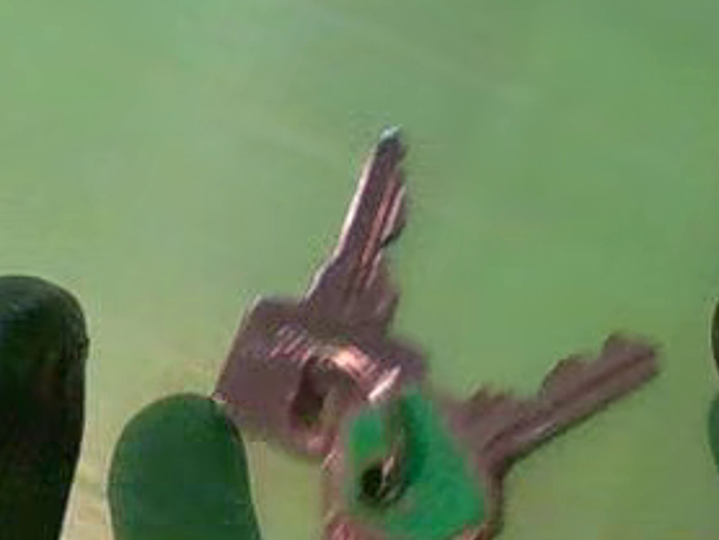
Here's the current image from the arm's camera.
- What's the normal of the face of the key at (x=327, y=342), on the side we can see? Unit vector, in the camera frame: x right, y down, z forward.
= (0.06, -0.46, -0.89)
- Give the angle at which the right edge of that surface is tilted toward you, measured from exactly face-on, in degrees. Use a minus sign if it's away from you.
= -2
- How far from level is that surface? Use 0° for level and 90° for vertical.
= 3 degrees
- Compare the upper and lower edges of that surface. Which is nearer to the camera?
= lower
